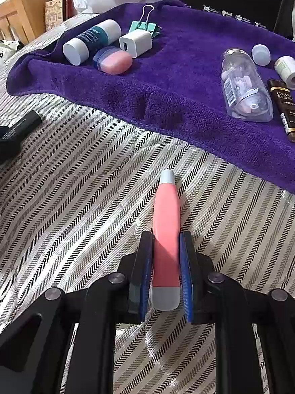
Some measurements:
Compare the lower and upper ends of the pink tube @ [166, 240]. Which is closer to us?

The lower end.

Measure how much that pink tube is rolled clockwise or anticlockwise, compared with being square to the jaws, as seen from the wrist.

Clockwise by 1°.

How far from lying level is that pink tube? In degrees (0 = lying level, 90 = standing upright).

2°.

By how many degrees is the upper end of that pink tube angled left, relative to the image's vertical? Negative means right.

-1

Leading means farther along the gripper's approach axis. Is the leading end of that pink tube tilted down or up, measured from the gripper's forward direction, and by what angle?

Up by 47°.

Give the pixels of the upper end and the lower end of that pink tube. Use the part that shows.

[167, 169] and [165, 311]

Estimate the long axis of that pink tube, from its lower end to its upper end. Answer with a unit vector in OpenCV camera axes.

(0.05, -0.91, 0.41)

